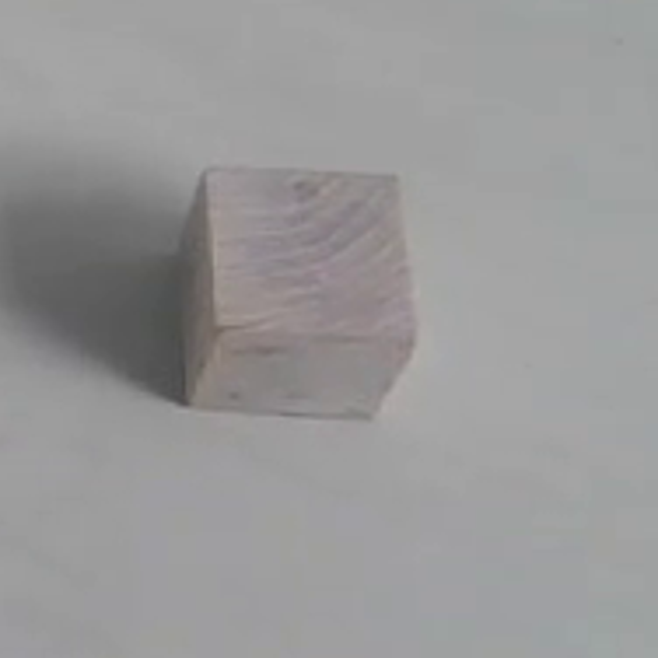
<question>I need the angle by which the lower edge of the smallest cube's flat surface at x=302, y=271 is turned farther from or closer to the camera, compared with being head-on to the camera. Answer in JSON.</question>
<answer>{"direction": "closer", "degrees": 28}</answer>
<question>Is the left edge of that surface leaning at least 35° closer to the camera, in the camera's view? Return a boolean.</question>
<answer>False</answer>
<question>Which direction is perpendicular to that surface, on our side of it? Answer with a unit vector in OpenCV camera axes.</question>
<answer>(0.22, -0.44, -0.87)</answer>
